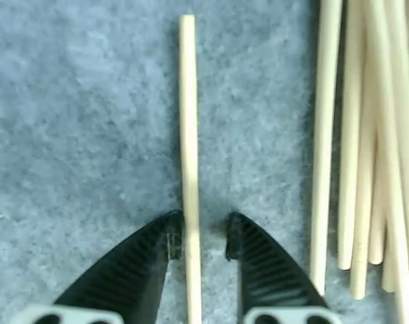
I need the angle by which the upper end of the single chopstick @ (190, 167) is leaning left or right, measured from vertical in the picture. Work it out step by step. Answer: Ends: upper (185, 14); lower (194, 323)
Result: Left by 2 degrees.
